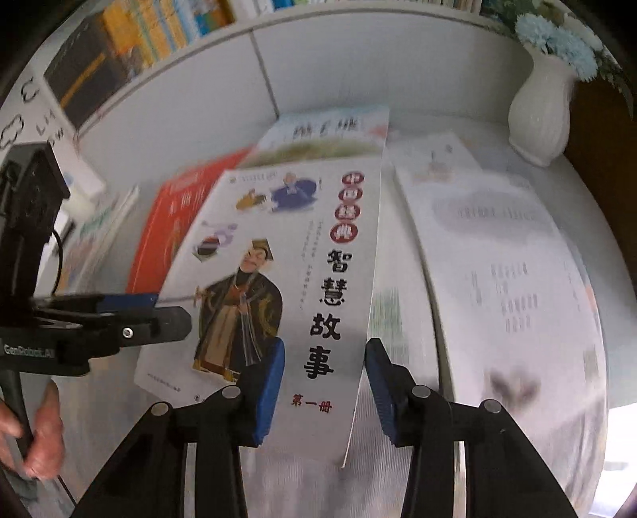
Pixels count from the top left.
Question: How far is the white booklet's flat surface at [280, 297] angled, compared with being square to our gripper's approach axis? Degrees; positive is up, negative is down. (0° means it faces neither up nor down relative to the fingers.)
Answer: 41

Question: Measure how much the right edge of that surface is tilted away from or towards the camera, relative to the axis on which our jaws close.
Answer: 13° towards the camera

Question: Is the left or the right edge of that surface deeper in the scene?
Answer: The left edge

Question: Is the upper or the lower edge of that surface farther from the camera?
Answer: The upper edge

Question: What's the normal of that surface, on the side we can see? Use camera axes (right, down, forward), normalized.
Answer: x=-0.24, y=-0.51, z=-0.82

